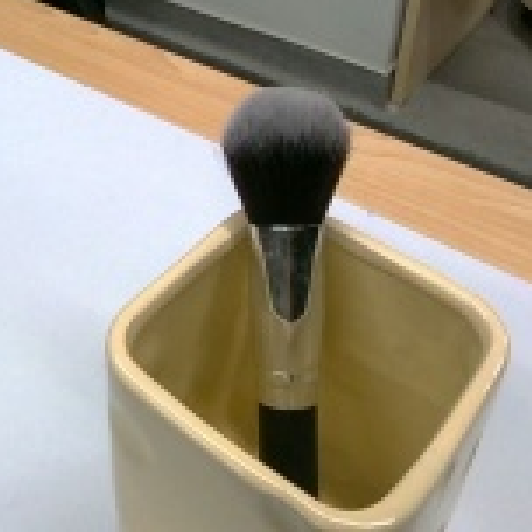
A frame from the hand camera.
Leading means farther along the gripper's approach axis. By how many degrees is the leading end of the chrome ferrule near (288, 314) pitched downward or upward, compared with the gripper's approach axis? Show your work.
Ends: upper (287, 225); lower (288, 408)
Axis, lower to upper (right, down, forward): (0.00, -0.97, -0.26)
Fingers: (-0.13, -0.49, 0.86)
Result: up by 75 degrees
